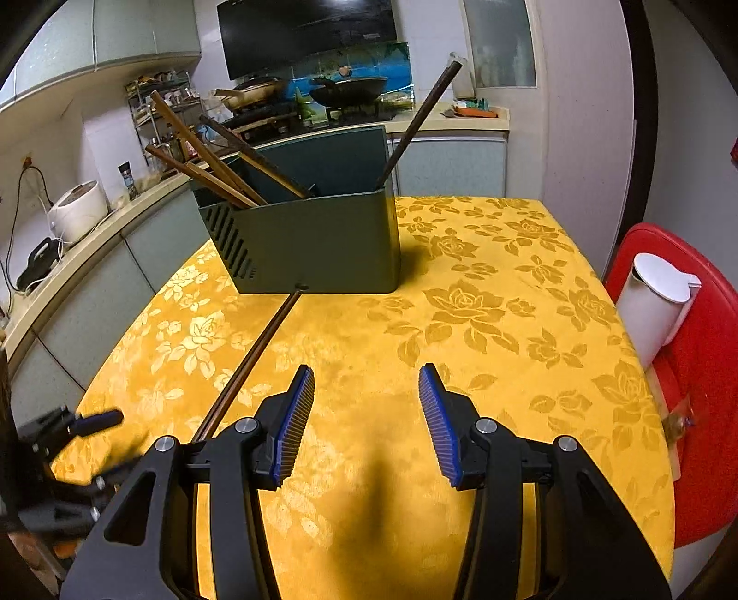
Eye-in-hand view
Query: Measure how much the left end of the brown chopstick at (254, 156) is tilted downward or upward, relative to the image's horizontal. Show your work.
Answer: Ends: left (200, 115); right (309, 200)
Result: 38 degrees up
